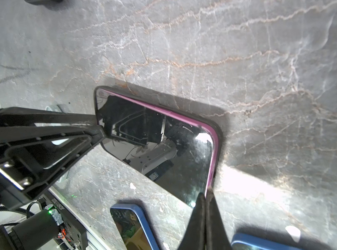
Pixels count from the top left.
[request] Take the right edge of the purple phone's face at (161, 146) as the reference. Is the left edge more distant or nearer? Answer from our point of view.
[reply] More distant
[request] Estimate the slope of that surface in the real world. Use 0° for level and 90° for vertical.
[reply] 1 deg
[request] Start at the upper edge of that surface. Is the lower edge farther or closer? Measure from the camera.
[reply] Farther
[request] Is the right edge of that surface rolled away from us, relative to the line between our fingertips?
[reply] No
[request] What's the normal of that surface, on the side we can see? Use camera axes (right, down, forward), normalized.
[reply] [-0.65, 0.25, -0.72]
